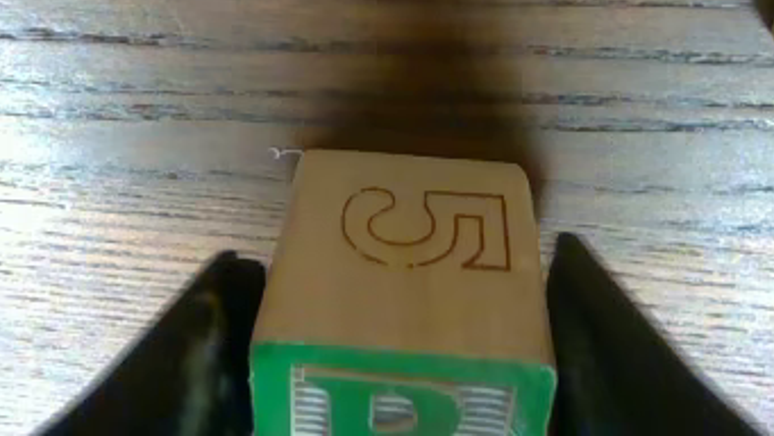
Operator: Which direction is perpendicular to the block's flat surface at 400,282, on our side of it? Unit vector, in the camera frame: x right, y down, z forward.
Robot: [0.02, -0.69, -0.72]
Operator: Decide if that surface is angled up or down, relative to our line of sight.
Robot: up
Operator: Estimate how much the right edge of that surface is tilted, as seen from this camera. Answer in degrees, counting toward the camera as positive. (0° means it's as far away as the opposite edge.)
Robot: -3
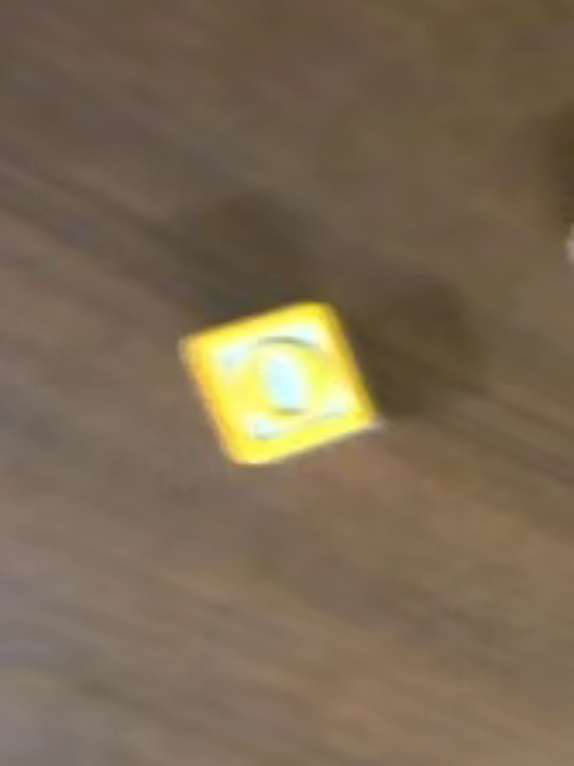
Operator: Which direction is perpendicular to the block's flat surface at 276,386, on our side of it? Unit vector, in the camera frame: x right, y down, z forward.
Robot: [-0.15, -0.05, -0.99]
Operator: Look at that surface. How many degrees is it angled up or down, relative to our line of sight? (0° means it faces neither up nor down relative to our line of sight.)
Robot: up by 3°
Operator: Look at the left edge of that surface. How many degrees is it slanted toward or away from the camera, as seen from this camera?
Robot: away from the camera by 9°
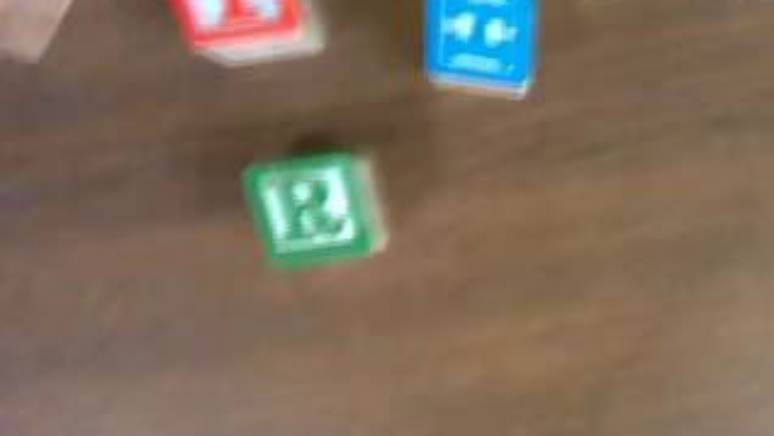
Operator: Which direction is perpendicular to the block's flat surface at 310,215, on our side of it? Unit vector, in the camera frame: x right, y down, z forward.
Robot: [-0.15, 0.04, -0.99]
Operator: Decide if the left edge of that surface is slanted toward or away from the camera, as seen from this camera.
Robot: away from the camera
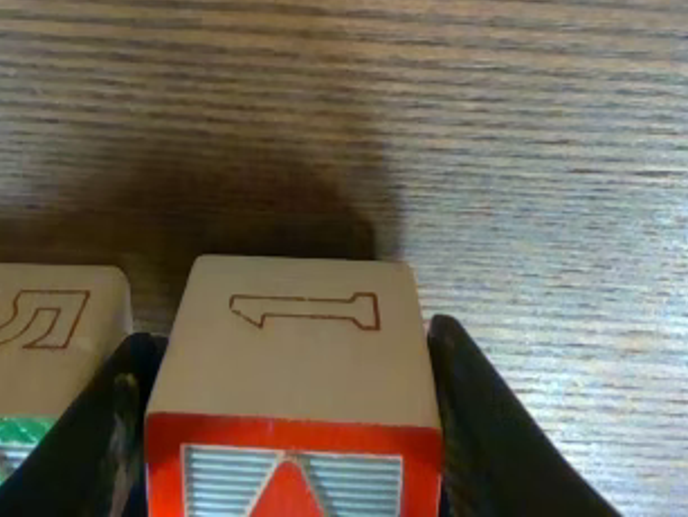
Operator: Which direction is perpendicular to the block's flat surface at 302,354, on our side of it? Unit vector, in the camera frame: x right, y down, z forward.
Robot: [0.05, -0.84, -0.54]
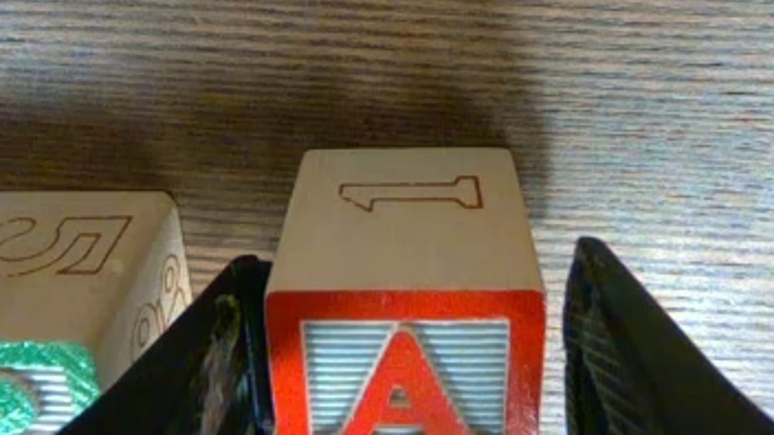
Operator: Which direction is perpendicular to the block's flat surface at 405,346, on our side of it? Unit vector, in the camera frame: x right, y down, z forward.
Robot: [-0.04, 0.44, -0.90]
